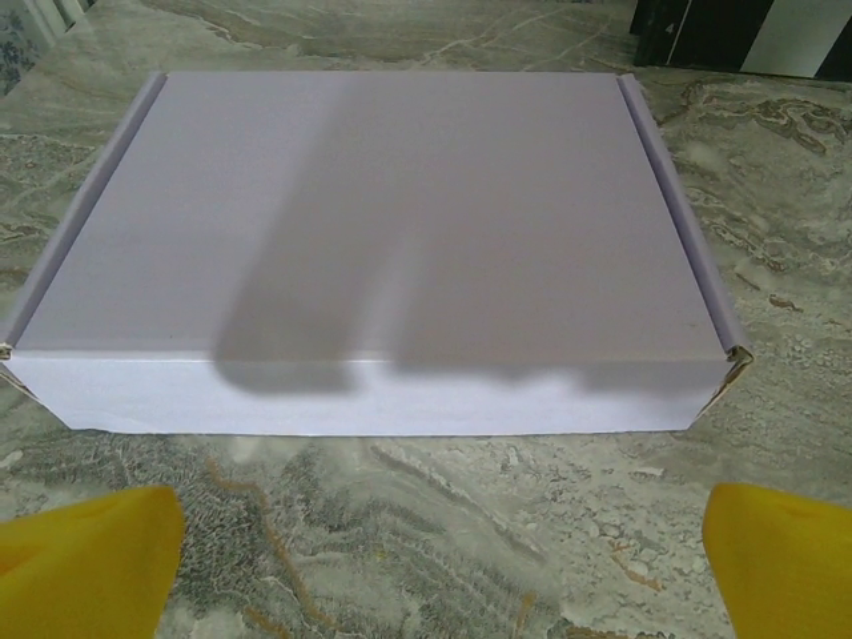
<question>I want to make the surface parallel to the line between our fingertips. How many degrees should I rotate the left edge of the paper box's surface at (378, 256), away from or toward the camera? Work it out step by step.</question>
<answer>Normal (right, down, forward): [0.00, -0.58, -0.81]
Line between the fingertips: [1.00, 0.00, -0.03]
Result: Turn it 1° away from the camera</answer>
